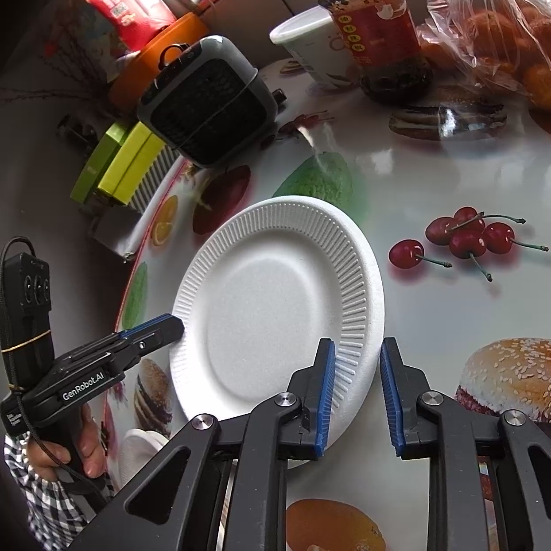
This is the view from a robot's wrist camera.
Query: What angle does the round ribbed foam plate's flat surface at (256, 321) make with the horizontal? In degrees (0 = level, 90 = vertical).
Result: 1 deg
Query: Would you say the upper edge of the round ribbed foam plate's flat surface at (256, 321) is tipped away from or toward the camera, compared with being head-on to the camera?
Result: away
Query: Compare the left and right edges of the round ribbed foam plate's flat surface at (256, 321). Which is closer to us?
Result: right
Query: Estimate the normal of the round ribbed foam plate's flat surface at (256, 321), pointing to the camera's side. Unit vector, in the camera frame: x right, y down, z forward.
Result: (-0.61, -0.32, -0.73)
